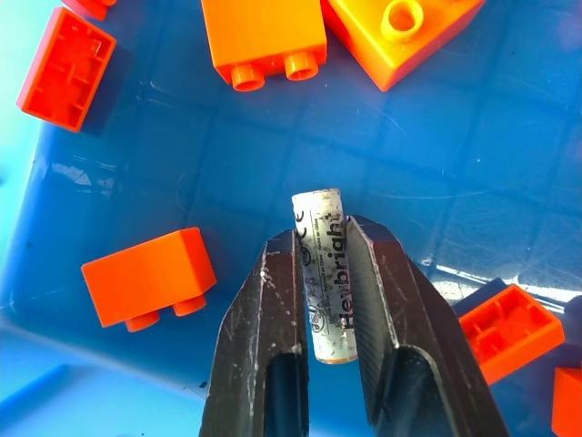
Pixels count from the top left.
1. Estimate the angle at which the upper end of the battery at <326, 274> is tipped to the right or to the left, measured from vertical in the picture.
7° left
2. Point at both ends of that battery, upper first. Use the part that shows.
<315, 190> and <338, 363>
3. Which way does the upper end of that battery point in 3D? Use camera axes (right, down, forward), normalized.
(-0.13, -0.99, -0.04)
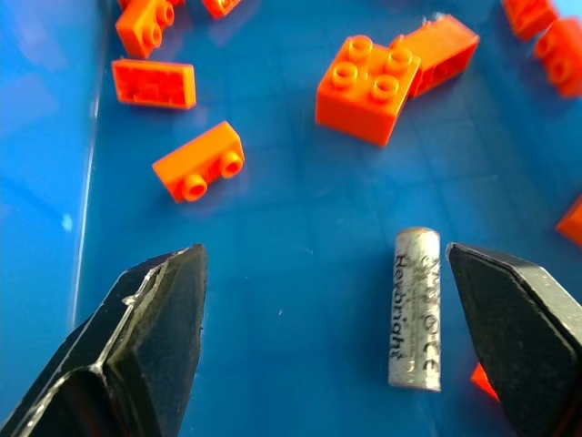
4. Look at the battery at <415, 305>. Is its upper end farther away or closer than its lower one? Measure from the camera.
farther away
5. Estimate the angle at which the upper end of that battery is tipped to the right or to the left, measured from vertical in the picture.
2° right
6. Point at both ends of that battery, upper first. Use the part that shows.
<417, 228> and <413, 389>
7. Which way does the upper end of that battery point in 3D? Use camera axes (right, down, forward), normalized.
(0.17, -0.90, 0.41)
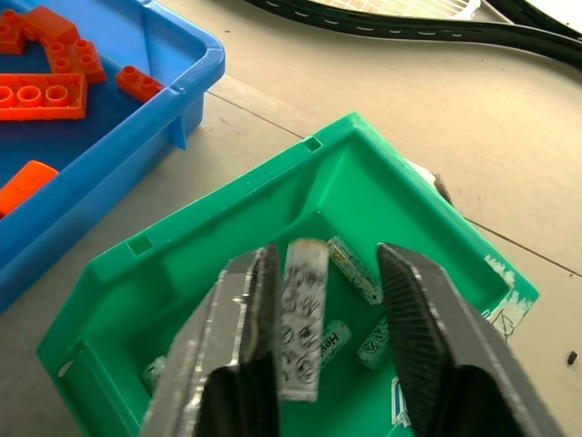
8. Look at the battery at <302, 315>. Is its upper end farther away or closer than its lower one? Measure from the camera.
farther away
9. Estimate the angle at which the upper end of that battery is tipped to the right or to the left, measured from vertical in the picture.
2° right
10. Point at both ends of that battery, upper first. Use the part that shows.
<305, 237> and <299, 401>
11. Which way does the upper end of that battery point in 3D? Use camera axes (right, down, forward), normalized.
(0.05, -0.91, 0.41)
